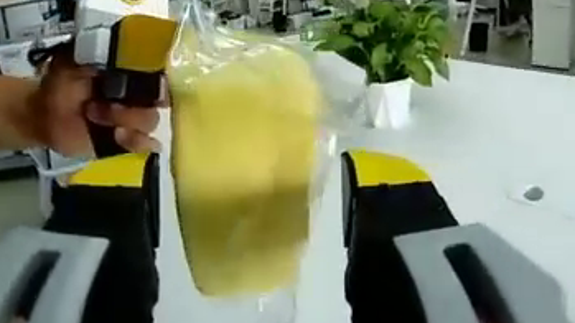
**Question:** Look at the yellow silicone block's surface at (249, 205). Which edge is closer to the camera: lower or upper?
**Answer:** upper

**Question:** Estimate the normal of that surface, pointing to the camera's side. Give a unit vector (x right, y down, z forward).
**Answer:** [0.20, 0.46, -0.87]

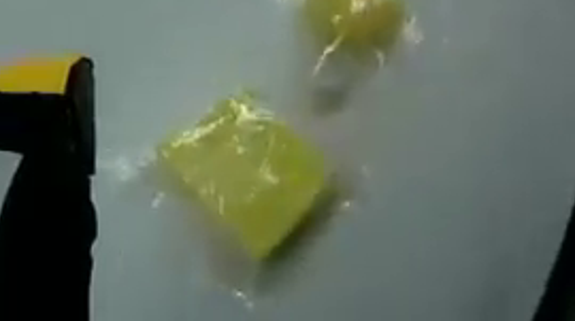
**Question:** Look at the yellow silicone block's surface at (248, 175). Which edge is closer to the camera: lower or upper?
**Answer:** lower

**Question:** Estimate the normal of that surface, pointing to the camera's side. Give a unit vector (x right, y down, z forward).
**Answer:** [0.12, -0.22, -0.97]

